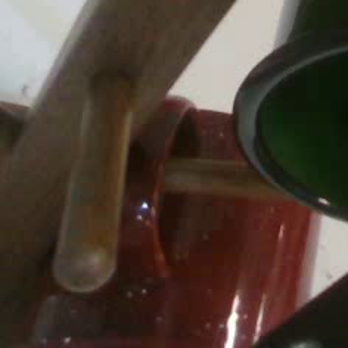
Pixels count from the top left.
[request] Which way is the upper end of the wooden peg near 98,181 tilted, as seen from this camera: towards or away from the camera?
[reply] away from the camera
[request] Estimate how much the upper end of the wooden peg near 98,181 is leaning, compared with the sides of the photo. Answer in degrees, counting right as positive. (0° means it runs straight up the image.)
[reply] 8
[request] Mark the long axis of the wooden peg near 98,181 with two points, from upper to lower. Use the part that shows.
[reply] 113,76 and 82,291
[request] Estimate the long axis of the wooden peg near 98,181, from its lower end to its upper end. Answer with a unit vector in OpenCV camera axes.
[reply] [-0.01, -0.55, 0.83]
